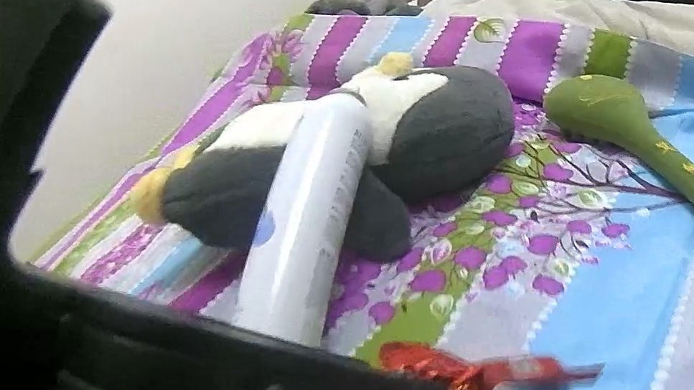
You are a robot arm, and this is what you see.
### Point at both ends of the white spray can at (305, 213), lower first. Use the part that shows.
(273, 338) and (349, 91)

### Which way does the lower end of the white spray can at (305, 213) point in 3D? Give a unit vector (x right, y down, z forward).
[-0.21, 0.81, -0.55]

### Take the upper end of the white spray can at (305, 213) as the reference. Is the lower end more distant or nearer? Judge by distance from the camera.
nearer

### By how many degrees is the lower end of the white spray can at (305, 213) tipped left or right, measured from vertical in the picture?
17° left

